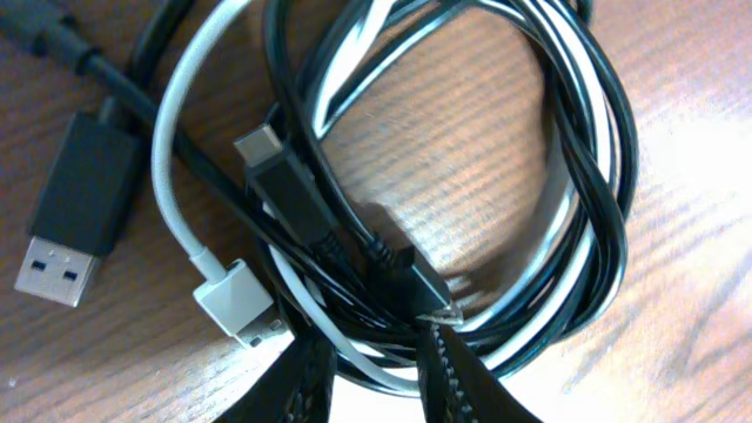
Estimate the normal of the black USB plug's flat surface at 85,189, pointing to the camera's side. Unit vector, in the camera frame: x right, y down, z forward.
[0.28, 0.21, -0.94]
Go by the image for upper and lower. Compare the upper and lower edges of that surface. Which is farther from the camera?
the lower edge
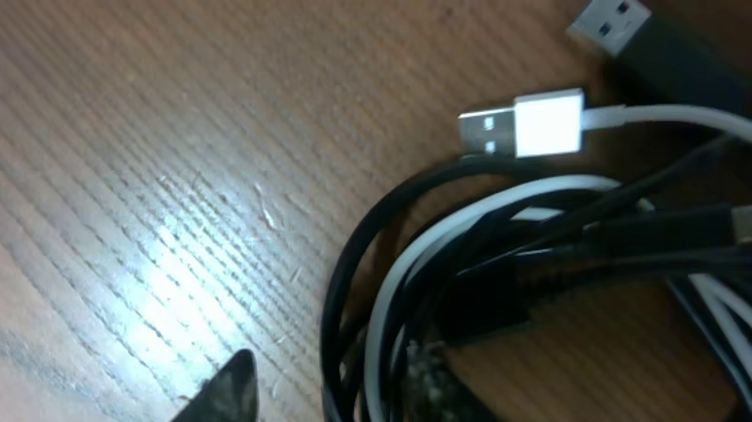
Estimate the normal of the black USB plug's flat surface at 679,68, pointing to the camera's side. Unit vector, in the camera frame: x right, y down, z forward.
[-0.07, 0.08, -0.99]
